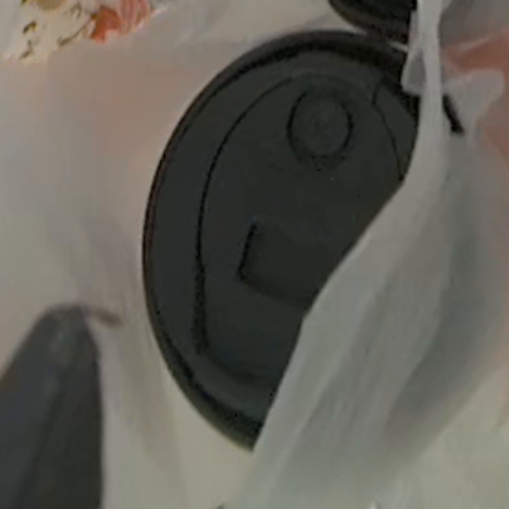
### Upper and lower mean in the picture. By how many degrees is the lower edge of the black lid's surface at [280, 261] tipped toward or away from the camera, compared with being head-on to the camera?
0 degrees

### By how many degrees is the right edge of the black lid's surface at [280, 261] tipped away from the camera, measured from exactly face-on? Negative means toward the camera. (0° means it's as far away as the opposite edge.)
-22

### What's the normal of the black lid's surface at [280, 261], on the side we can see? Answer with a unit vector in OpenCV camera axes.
(-0.39, -0.01, -0.92)

